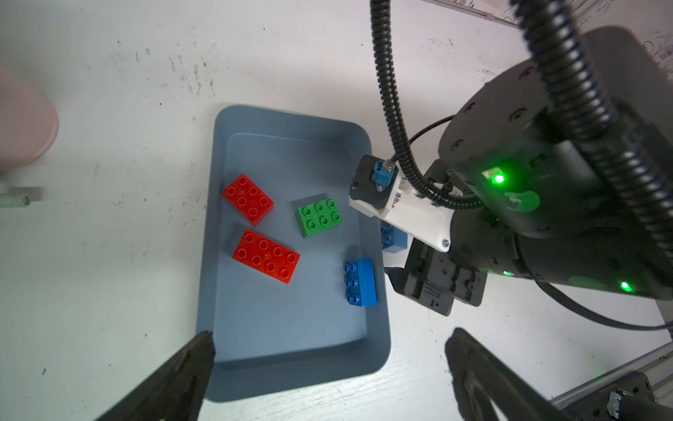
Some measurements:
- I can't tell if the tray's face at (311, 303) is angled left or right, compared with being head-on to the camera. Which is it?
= right
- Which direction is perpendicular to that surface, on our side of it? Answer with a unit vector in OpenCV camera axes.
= [0.32, -0.27, -0.91]
